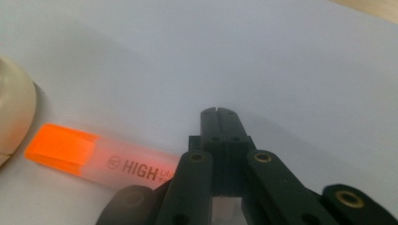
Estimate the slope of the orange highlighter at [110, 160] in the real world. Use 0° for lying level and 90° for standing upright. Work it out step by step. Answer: Ends: right [174, 177]; left [31, 140]
Axis, left to right (right, down, forward): [0.96, 0.17, -0.20]
Up: [-0.09, -0.47, -0.88]
Result: 0 degrees
